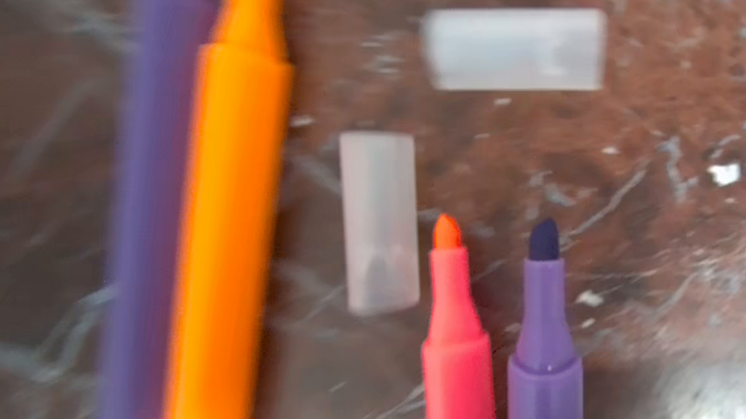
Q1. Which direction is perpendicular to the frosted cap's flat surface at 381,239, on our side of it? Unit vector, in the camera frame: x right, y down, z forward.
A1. [-0.39, 0.09, -0.92]

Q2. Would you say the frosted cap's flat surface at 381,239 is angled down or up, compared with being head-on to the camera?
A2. down

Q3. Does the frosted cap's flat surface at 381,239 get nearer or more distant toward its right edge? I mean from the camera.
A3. nearer

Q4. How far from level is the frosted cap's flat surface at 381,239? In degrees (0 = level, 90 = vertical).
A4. 3 degrees

